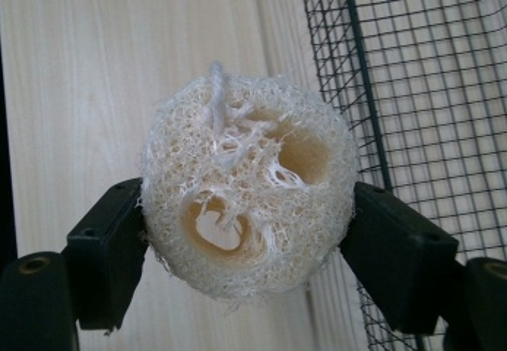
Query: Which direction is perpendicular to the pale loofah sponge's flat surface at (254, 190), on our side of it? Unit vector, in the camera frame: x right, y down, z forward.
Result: x=0.19, y=0.08, z=-0.98
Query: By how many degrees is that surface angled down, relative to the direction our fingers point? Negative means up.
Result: -13
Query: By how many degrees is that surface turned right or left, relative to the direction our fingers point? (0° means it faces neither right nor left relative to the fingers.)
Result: 3 deg right.
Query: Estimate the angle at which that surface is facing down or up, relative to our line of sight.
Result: 7 deg down.
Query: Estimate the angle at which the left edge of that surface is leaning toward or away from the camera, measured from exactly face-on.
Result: 11 deg toward.
